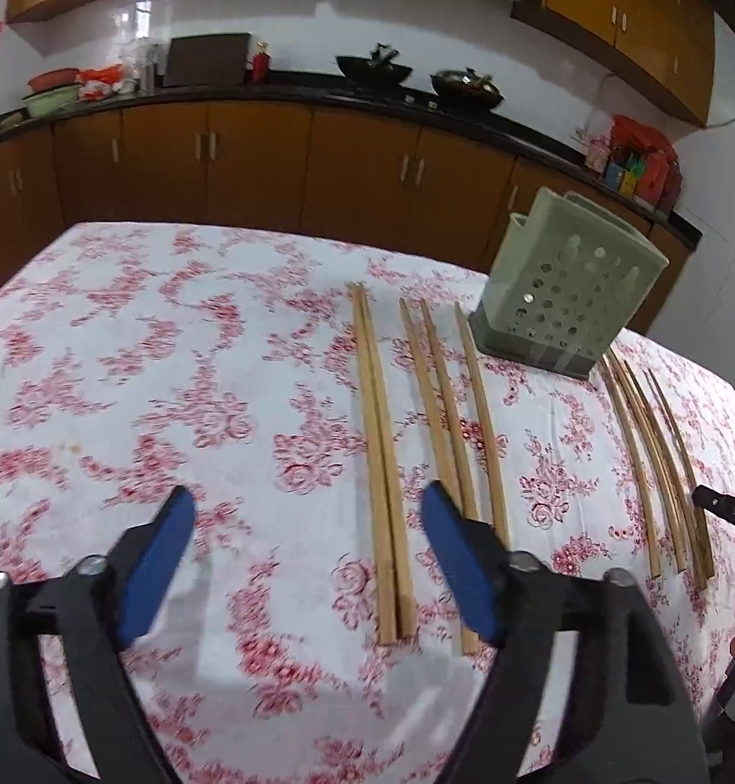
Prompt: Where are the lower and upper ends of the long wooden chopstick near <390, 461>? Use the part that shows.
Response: <407, 637> and <361, 285>

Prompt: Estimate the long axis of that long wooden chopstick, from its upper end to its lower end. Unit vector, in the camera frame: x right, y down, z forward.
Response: [0.09, 0.74, -0.66]

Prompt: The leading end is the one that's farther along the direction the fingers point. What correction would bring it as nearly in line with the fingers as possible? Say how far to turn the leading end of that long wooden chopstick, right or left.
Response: Turn it left by 1°.

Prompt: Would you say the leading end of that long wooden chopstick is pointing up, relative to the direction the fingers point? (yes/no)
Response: Yes.

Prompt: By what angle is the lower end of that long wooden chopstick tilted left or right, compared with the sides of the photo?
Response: Right by 7°.

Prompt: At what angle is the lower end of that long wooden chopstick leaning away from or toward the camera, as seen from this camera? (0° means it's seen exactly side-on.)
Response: Toward by 39°.

